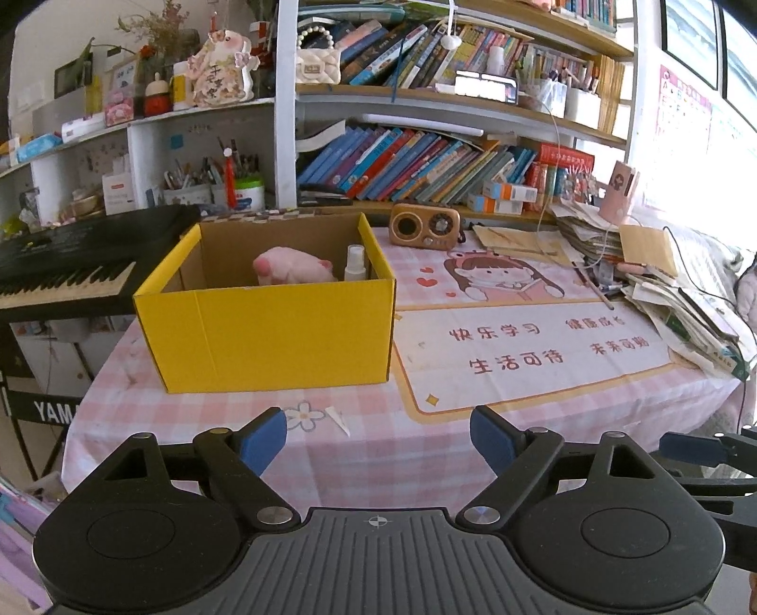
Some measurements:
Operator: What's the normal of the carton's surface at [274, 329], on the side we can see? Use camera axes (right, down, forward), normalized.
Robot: (0.17, 0.52, -0.84)
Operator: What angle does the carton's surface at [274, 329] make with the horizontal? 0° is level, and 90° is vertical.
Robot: 90 deg.
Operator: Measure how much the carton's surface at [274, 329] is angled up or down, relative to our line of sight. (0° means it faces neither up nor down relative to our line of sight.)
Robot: 35 deg down.
